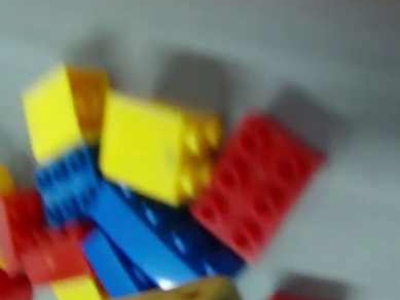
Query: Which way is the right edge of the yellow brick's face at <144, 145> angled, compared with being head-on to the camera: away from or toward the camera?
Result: Toward
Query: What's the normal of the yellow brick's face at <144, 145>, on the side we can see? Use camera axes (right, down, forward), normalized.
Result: x=-0.49, y=0.11, z=-0.87
